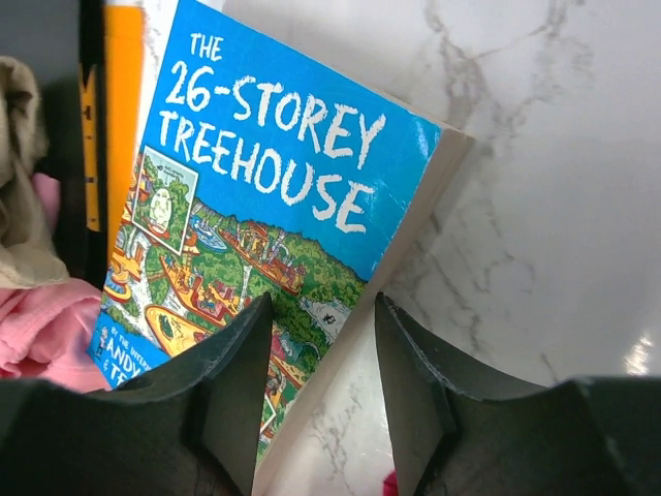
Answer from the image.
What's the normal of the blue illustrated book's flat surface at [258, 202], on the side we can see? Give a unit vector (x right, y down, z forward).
(-0.52, 0.09, -0.85)

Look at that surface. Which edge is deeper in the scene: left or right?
left

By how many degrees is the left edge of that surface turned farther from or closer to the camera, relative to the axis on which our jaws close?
farther by 32 degrees

